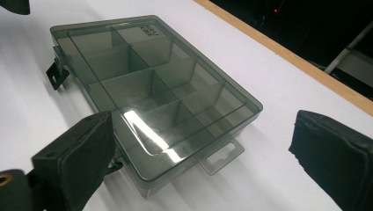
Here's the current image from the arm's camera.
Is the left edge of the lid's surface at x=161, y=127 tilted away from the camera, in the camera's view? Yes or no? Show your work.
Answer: Normal (right, down, forward): x=0.23, y=-0.70, z=-0.68
Result: no
